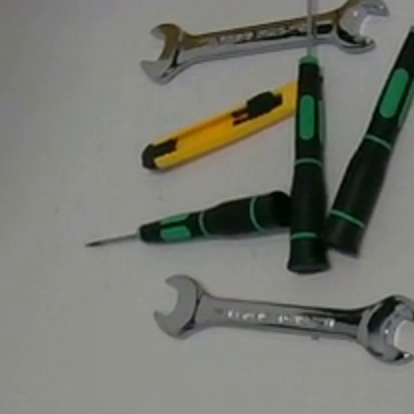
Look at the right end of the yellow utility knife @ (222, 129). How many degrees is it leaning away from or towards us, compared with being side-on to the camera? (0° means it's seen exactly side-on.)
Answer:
towards by 33 degrees
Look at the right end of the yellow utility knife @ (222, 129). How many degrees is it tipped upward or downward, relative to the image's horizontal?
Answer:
up by 24 degrees
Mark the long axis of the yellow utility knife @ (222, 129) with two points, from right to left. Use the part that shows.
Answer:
(301, 94) and (144, 165)
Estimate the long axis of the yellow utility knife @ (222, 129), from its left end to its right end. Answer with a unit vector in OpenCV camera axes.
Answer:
[0.76, -0.30, -0.58]
